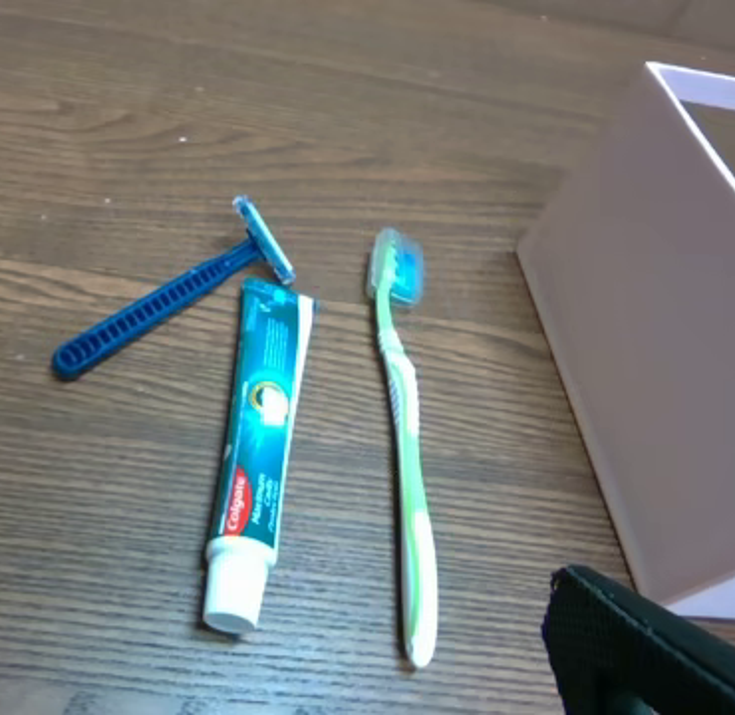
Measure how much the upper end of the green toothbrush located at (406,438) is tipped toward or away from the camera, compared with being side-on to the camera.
35° away from the camera

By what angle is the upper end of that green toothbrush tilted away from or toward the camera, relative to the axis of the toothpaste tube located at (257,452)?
4° toward the camera

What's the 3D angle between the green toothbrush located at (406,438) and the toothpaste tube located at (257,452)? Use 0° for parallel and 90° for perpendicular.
5°

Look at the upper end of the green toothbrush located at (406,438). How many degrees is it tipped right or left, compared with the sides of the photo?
5° left

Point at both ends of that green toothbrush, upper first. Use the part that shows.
(386,229) and (427,666)

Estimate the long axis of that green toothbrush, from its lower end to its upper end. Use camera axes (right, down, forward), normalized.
x=-0.04, y=-0.78, z=0.63

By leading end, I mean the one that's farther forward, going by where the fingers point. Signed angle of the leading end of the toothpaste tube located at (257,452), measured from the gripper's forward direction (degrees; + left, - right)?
-9

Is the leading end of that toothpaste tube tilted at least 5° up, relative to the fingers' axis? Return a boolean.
true

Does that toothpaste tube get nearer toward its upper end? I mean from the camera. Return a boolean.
false

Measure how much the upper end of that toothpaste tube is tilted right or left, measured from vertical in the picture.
9° right

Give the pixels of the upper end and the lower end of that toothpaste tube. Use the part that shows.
(283,282) and (229,632)

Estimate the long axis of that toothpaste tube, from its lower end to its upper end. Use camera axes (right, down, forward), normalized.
x=0.02, y=-0.73, z=0.68

